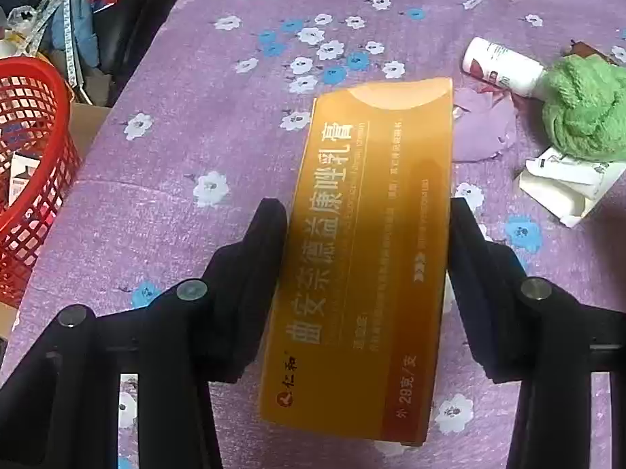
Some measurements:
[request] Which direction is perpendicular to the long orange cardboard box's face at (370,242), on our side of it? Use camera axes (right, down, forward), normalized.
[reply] x=-0.28, y=-0.40, z=-0.87
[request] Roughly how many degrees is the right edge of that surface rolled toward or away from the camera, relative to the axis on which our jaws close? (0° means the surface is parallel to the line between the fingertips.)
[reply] 11 deg toward the camera
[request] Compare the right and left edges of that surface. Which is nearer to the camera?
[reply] The right edge
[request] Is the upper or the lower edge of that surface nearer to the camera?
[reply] The lower edge
